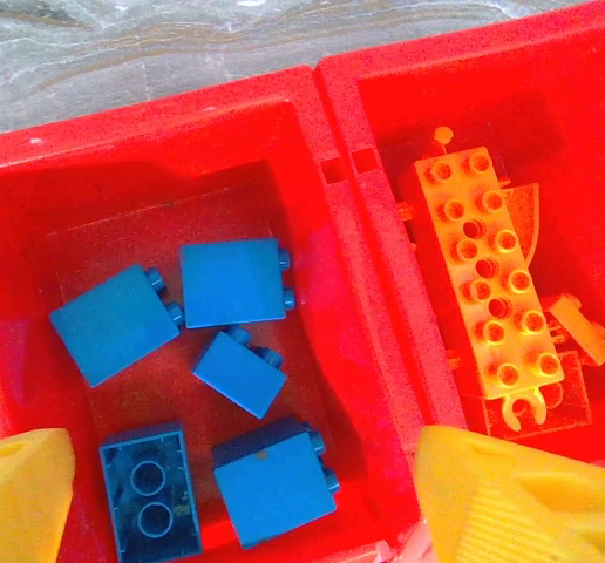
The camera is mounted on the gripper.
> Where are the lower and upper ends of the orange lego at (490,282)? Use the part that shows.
(536,426) and (446,149)
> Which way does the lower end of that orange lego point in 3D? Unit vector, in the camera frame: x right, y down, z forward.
[0.25, 0.96, -0.11]
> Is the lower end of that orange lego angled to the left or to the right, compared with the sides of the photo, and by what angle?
18 degrees right
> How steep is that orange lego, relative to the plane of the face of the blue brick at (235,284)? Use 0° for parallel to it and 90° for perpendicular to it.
4 degrees
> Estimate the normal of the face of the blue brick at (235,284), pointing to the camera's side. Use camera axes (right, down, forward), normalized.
[0.22, -0.10, -0.97]
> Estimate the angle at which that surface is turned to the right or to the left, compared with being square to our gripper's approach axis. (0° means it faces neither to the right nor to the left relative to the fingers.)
6 degrees right
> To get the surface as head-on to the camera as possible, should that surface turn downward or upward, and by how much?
turn it 5 degrees down
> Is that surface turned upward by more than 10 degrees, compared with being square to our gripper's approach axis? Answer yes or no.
yes
